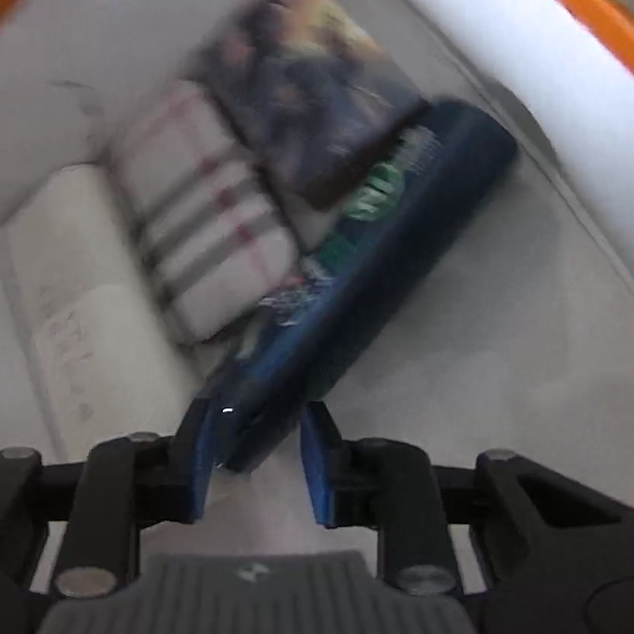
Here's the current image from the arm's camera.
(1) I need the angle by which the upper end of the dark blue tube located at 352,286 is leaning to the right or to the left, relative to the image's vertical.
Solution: 39° to the right
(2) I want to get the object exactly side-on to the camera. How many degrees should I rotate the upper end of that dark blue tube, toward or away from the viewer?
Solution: turn it 7° away from the viewer
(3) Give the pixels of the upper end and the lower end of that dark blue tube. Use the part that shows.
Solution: 485,112 and 212,456
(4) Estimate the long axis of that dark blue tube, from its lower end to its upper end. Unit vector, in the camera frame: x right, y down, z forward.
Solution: (0.62, -0.77, -0.18)
